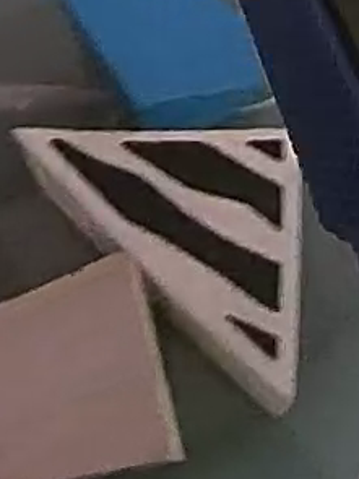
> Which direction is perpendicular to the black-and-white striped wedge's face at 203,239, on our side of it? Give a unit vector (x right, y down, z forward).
x=-0.04, y=-0.29, z=-0.96
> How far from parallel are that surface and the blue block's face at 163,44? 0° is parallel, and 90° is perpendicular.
41 degrees
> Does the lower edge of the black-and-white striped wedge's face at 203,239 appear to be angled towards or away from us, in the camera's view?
Towards
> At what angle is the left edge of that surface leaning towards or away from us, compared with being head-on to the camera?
1 degree away
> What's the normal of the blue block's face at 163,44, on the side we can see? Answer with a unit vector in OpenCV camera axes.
x=0.53, y=-0.55, z=-0.65
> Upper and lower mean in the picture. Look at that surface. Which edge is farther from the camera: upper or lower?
Upper
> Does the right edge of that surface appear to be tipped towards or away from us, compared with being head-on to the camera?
Away
